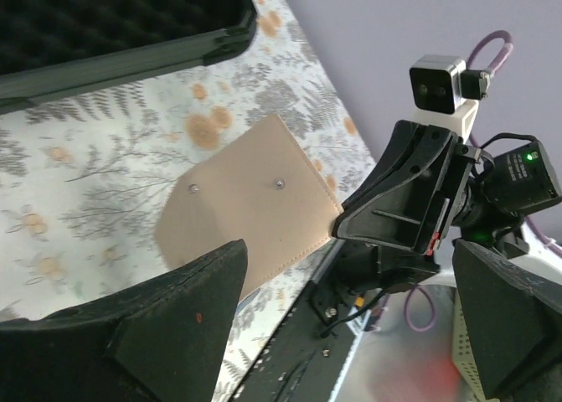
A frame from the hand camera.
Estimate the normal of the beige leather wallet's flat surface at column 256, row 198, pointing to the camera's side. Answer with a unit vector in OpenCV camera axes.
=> [-0.37, -0.23, -0.90]
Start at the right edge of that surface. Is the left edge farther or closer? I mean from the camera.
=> farther
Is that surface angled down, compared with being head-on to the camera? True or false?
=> false
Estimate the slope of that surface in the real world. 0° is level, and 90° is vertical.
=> 66°
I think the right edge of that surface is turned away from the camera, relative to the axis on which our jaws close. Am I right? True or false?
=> false
